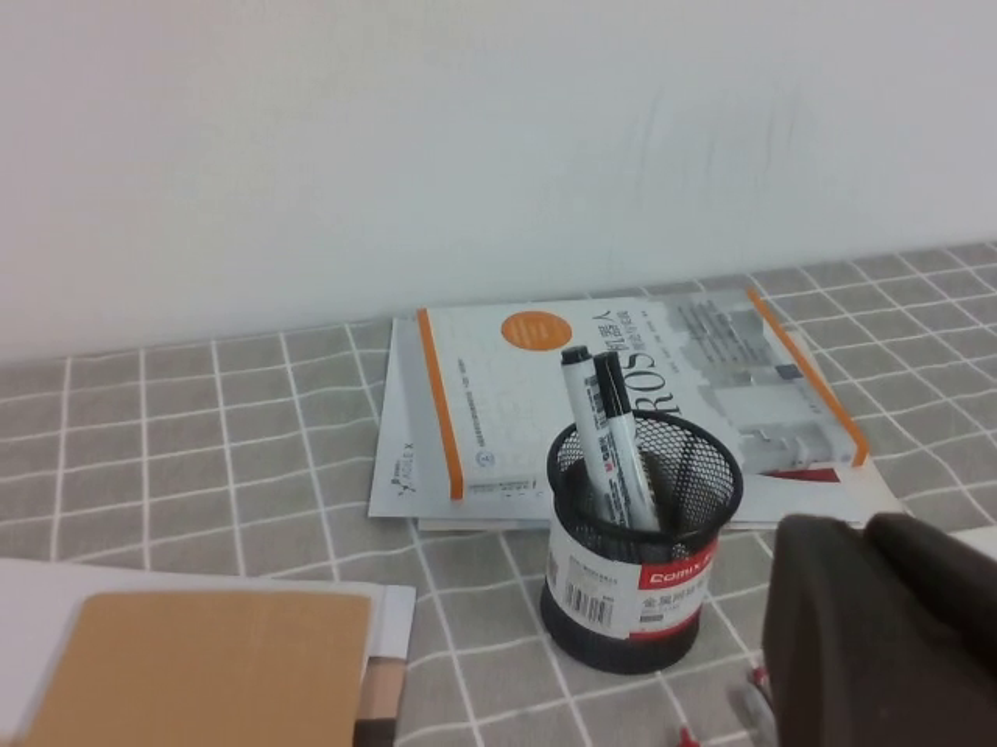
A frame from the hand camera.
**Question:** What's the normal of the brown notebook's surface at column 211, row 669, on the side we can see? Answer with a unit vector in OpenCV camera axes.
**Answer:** [0.03, -0.82, -0.57]

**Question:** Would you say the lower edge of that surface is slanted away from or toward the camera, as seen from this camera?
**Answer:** Toward

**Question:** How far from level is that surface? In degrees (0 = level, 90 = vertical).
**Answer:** 0°

